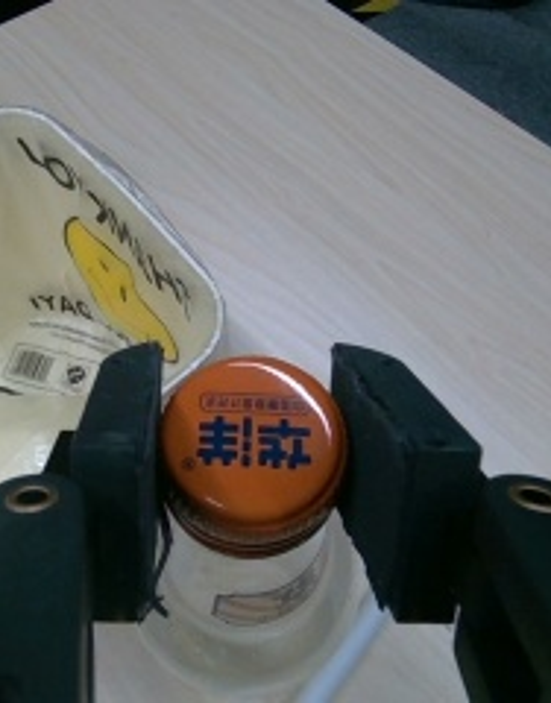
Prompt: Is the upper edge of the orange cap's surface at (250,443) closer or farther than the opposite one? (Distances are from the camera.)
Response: farther

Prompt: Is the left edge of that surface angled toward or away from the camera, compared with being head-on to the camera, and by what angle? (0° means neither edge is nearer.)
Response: 3° toward

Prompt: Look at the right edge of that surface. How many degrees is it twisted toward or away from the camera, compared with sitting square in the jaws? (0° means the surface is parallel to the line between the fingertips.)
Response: 2° toward

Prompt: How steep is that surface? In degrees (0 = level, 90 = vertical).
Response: 2°

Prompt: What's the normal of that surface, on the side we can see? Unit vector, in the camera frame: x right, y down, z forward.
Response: [0.08, -0.52, -0.85]

